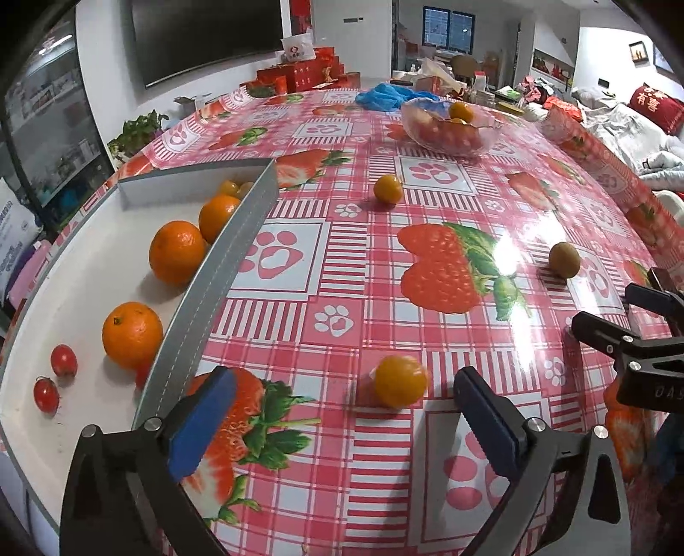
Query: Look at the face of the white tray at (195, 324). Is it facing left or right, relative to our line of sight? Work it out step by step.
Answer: Normal (right, down, forward): x=0.99, y=0.15, z=-0.07
Result: Right
